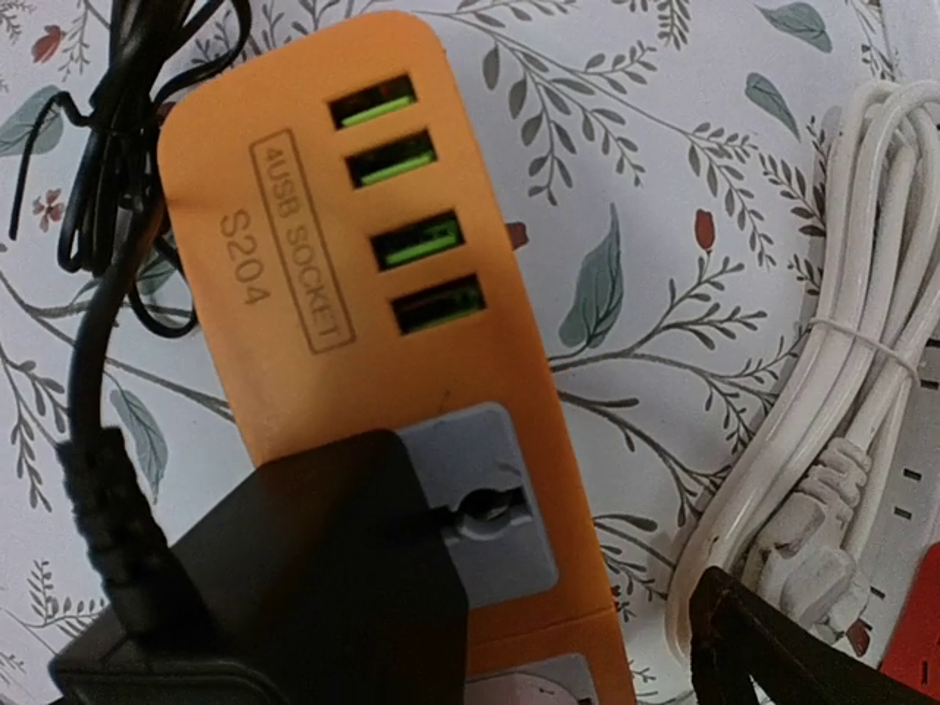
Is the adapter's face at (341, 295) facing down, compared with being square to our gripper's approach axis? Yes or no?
No

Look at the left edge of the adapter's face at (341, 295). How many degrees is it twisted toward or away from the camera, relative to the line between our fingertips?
Toward the camera by 2 deg

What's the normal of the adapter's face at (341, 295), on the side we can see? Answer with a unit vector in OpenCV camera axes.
(0.03, 0.14, -0.99)

